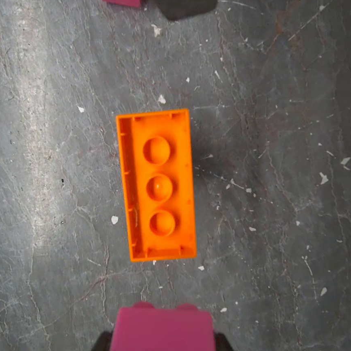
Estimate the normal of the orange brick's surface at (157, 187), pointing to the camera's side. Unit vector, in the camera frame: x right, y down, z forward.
x=0.00, y=0.15, z=-0.99
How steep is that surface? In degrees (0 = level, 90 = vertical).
4°.
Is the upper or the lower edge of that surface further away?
The lower edge.
